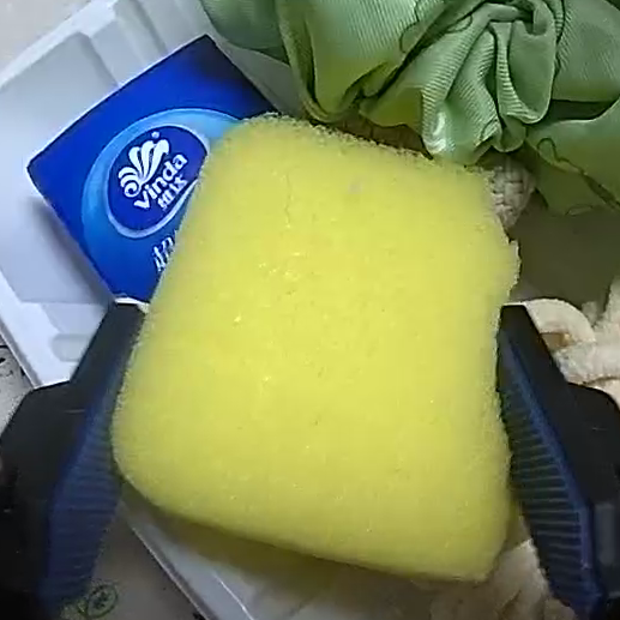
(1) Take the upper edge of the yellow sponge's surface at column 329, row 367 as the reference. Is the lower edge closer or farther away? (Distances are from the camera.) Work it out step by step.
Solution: Normal (right, down, forward): [0.05, -0.34, -0.94]
Result: closer
